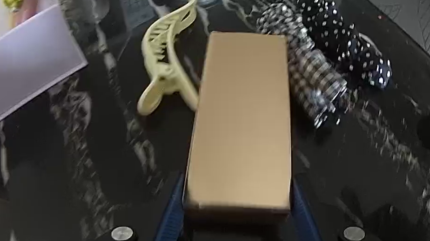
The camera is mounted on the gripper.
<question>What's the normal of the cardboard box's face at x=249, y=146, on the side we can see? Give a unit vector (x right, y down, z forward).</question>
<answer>x=-0.04, y=-0.53, z=-0.85</answer>
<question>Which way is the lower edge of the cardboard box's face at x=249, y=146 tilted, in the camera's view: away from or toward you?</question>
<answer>toward</answer>
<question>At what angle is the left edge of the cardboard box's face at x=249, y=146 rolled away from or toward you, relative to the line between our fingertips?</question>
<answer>0°</answer>
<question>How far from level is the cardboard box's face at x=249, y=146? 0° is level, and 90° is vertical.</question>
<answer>3°</answer>
